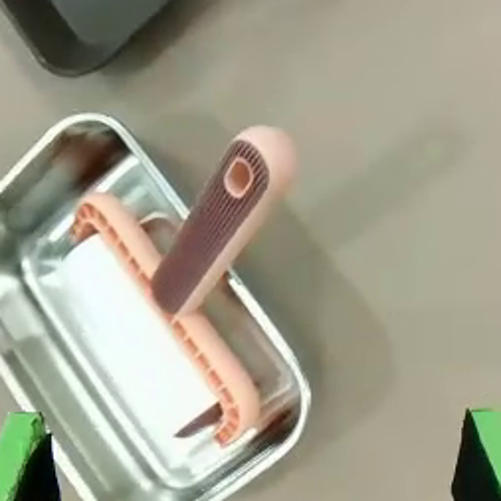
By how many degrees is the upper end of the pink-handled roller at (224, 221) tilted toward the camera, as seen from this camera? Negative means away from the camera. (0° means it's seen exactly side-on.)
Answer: 50
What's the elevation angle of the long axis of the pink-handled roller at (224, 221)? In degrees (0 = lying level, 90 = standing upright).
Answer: 36°
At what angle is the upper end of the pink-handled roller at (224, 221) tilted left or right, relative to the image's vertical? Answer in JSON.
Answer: {"direction": "right", "degrees": 34}
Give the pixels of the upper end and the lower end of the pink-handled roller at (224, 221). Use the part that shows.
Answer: (284, 132) and (163, 310)
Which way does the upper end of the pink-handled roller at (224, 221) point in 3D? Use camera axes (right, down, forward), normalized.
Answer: x=0.40, y=-0.52, z=-0.76
